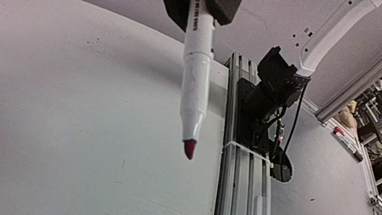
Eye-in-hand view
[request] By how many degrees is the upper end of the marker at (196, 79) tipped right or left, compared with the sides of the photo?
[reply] right by 4 deg
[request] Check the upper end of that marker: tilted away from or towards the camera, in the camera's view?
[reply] away
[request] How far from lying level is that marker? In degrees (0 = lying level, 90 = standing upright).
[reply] 21 deg
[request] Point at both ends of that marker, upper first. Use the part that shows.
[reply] (201, 0) and (189, 158)
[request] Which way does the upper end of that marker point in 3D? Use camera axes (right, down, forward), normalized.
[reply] (0.09, -0.90, 0.43)
